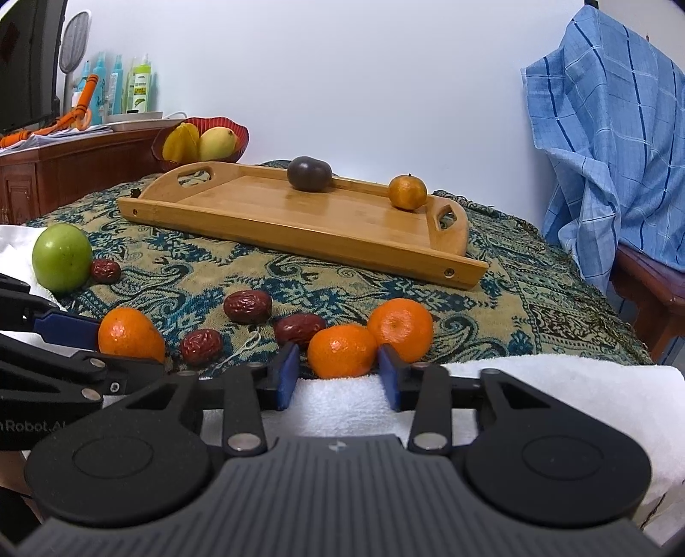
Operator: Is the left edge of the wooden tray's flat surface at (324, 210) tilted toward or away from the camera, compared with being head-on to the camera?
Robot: toward
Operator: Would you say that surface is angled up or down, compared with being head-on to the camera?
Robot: up
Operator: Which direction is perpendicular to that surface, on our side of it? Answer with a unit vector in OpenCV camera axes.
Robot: (0.13, -0.88, -0.46)
